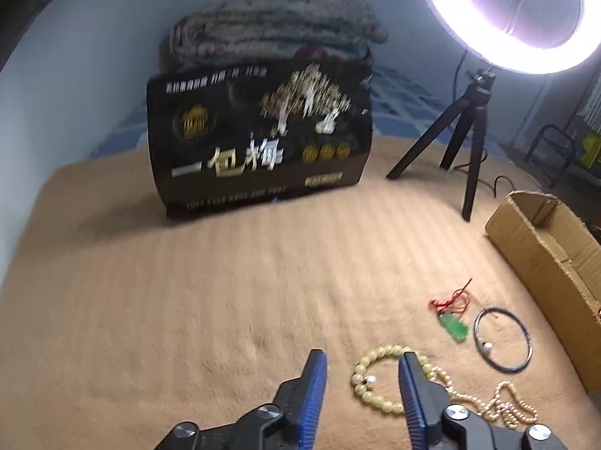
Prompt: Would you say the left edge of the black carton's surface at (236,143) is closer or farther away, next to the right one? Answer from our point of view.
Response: closer

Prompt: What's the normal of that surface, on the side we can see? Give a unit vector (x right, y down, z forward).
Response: (0.36, 0.29, -0.89)

